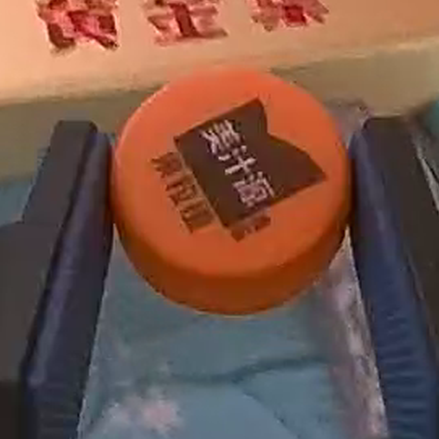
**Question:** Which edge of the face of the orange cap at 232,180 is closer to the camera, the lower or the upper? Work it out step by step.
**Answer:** Normal (right, down, forward): x=-0.02, y=-0.38, z=-0.92
Result: lower

